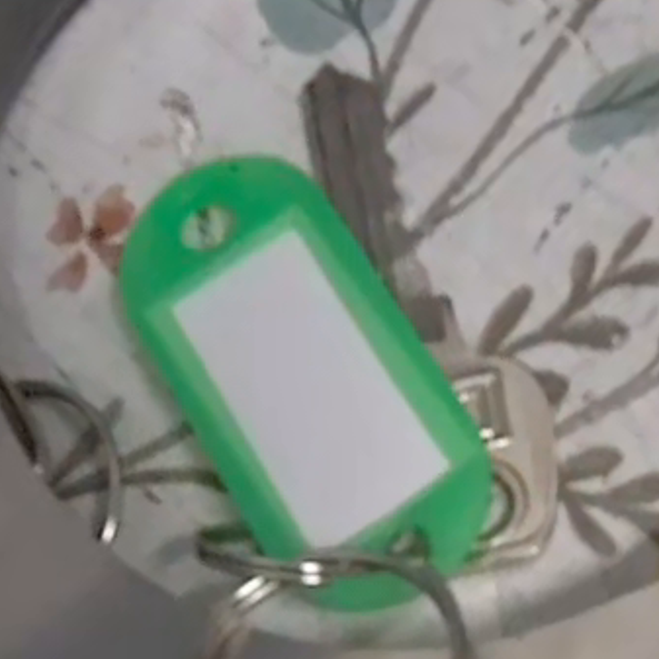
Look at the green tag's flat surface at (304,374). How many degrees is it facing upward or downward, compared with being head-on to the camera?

upward by 28 degrees

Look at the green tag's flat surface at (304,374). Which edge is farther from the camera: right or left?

the left edge

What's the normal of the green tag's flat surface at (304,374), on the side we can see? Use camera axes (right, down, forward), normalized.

x=-0.26, y=-0.48, z=-0.84

